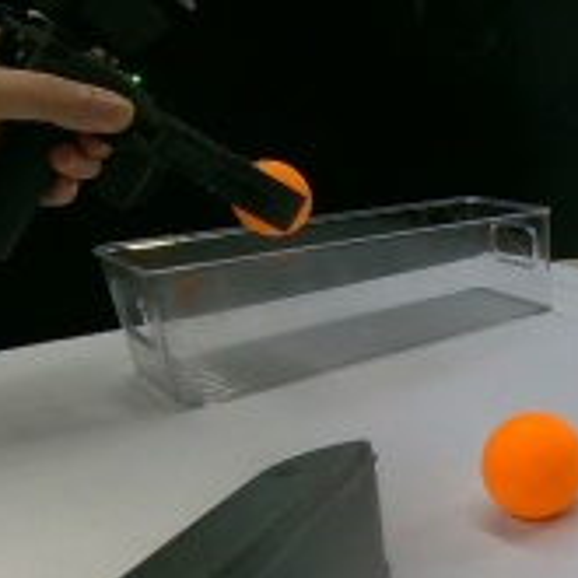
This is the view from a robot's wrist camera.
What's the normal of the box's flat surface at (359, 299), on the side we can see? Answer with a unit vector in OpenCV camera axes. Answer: [0.39, 0.18, -0.90]
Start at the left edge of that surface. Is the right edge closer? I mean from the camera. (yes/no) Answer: No.
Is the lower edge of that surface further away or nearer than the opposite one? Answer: Further away.
